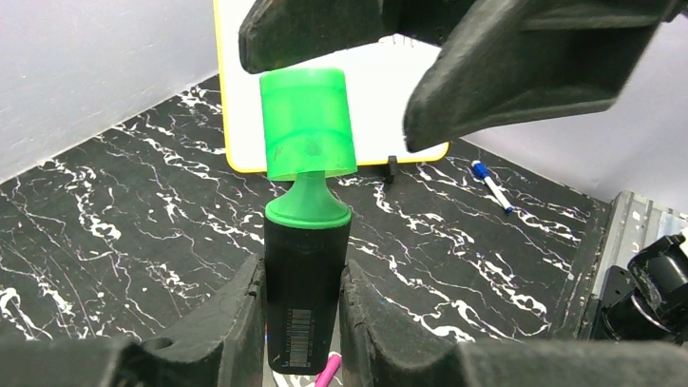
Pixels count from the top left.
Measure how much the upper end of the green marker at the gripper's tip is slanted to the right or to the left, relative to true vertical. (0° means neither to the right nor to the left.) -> 5 deg to the left
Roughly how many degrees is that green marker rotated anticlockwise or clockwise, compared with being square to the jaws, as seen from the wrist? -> 3 deg clockwise
